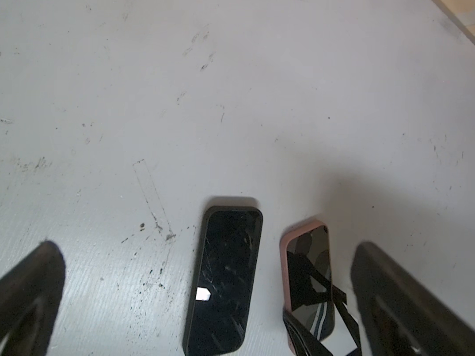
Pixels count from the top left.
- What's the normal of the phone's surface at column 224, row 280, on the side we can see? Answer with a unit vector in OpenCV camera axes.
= (0.52, 0.26, -0.81)
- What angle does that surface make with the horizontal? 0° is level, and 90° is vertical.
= 1°
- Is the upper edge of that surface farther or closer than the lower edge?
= closer
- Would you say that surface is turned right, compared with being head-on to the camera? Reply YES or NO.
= YES
